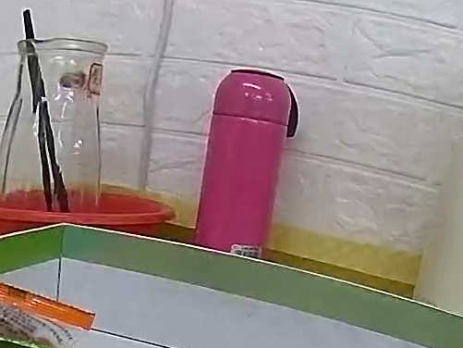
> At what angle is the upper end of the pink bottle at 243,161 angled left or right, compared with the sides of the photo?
7 degrees right
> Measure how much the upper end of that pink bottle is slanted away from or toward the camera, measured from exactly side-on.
1 degree toward
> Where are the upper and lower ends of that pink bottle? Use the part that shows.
255,69 and 231,253
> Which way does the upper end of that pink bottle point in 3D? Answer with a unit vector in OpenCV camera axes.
x=0.12, y=-0.99, z=-0.03
